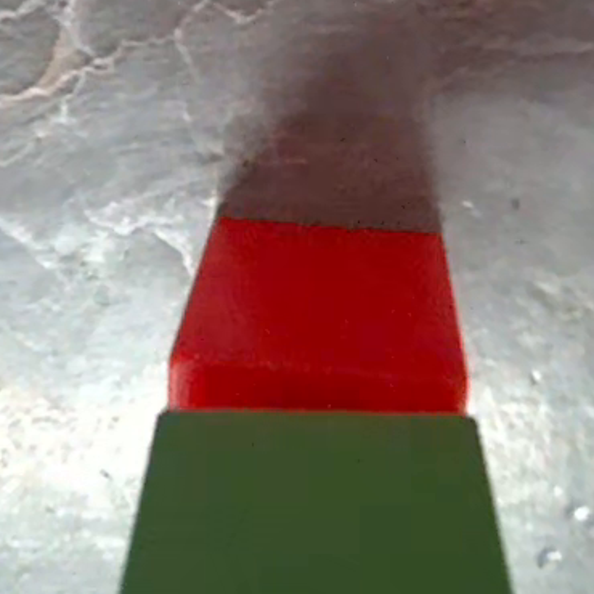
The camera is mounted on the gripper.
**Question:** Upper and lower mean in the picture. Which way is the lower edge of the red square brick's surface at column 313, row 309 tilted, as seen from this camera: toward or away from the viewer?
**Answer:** toward the viewer

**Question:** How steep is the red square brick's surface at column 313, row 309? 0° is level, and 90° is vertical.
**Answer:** 87°

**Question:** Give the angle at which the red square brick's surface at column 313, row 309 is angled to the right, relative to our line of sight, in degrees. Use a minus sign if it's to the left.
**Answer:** 6

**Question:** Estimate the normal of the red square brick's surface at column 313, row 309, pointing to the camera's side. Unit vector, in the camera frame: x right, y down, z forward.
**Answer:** (0.05, -0.88, -0.47)

